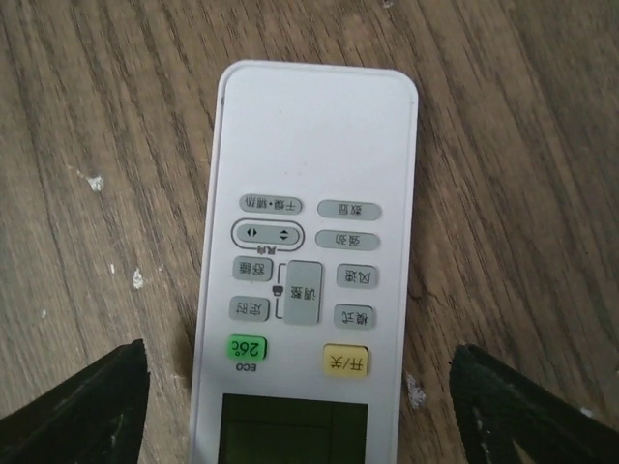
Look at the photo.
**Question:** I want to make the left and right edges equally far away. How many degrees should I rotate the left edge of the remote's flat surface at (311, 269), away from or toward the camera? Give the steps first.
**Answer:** Normal (right, down, forward): (0.02, -0.06, -1.00)
Result: Turn it 1° away from the camera.

